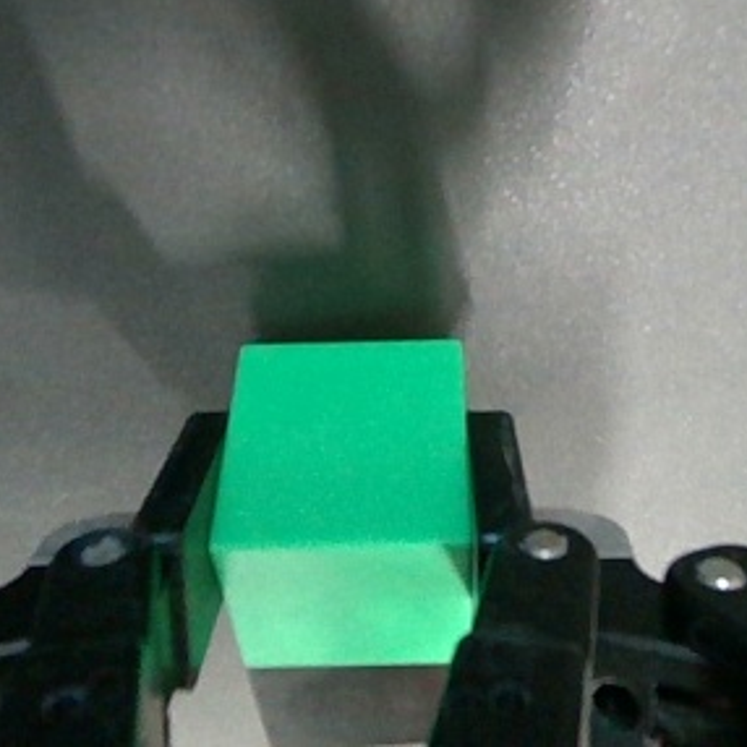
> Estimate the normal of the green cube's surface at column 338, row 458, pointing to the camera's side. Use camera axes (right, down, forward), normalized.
x=-0.02, y=-0.62, z=-0.78
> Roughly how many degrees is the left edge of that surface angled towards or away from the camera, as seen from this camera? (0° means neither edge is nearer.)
away from the camera by 3°
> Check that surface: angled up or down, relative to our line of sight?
up
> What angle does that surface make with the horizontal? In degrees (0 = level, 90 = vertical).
90°
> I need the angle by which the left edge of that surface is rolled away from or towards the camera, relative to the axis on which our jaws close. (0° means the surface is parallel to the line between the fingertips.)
towards the camera by 1°
